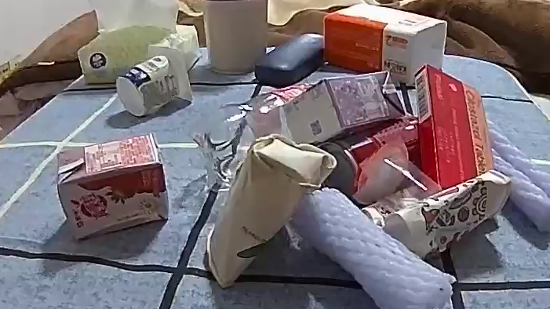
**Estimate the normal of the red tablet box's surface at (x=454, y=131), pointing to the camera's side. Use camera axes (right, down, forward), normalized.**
(0.40, -0.47, -0.79)

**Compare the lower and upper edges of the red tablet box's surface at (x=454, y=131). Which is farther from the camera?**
Upper.

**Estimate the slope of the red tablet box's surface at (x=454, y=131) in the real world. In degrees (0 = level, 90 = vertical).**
39°.

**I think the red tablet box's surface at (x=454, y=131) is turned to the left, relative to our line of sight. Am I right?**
No.

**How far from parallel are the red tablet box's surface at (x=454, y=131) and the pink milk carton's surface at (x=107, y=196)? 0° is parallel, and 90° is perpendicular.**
59°.

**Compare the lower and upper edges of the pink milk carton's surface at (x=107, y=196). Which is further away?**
Lower.

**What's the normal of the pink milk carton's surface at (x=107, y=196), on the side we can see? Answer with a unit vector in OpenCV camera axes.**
(0.39, 0.51, -0.76)

